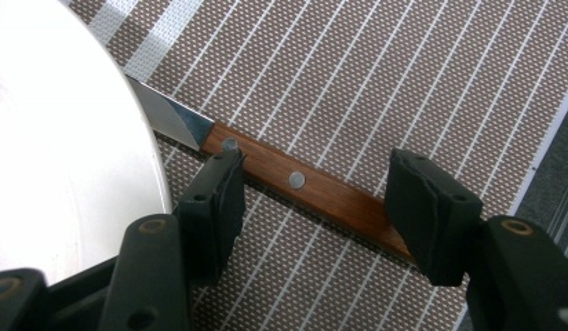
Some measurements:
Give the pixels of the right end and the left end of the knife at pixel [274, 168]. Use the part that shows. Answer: [420, 245] and [120, 88]
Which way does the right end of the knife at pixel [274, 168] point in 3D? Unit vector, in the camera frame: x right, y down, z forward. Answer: (0.88, 0.46, -0.13)
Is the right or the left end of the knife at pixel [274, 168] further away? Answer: the left end
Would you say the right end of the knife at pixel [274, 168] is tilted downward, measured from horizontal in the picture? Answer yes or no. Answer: yes
